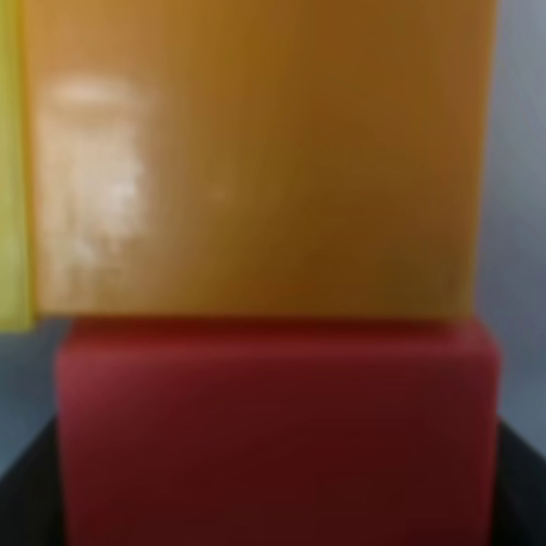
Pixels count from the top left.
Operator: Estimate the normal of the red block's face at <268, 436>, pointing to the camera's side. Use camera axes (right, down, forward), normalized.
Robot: x=0.04, y=0.33, z=-0.94
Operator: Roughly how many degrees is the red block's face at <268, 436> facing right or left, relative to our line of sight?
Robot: 2 degrees right.
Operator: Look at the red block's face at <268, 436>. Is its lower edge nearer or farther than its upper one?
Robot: Farther.
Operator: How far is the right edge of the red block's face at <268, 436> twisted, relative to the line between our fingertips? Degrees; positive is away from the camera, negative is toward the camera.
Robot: -2
